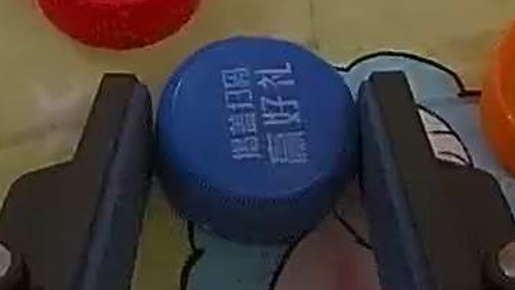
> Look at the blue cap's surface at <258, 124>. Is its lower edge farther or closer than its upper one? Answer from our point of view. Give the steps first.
Normal (right, down, forward): [0.04, -0.34, -0.94]
Result: closer
